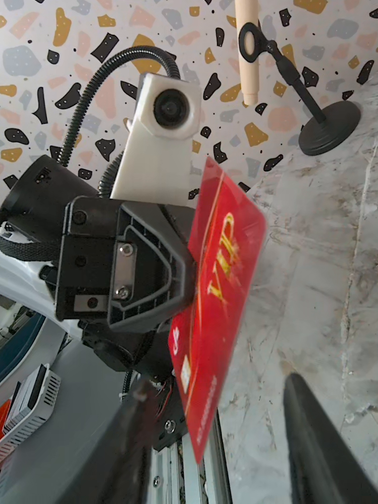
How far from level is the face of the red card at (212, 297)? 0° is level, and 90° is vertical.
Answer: 36°
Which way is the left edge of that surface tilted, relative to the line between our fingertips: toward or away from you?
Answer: Away
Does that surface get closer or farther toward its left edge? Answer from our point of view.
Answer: Farther
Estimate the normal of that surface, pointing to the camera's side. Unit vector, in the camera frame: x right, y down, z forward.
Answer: x=-0.95, y=-0.05, z=-0.30
